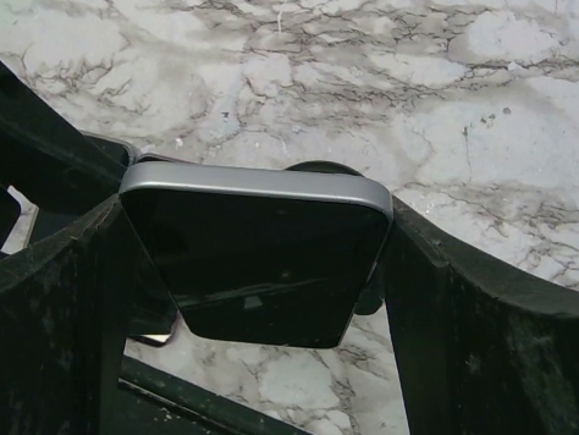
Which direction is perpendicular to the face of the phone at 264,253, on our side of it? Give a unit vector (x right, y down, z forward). [-0.07, 0.86, -0.50]
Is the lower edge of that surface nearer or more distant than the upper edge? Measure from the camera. More distant
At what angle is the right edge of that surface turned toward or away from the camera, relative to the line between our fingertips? Toward by 5 degrees
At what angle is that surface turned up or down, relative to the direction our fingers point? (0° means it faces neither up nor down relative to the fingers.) Down by 1 degree
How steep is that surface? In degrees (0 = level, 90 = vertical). 63 degrees
